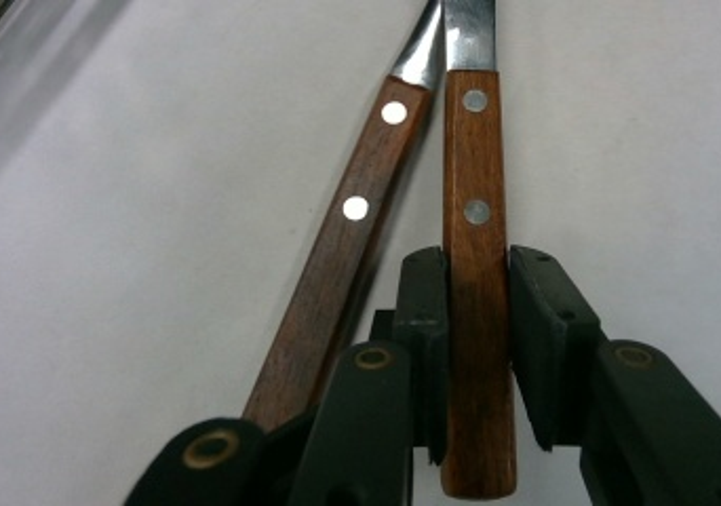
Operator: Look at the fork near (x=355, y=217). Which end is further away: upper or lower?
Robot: The upper end
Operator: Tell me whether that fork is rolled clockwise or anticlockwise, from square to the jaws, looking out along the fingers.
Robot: Clockwise
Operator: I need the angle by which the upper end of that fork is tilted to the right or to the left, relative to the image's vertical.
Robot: 22 deg to the right
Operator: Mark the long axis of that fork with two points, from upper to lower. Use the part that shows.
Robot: (x=443, y=3) and (x=269, y=430)
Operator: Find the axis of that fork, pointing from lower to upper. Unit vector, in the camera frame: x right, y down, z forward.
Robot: (0.36, -0.92, 0.13)
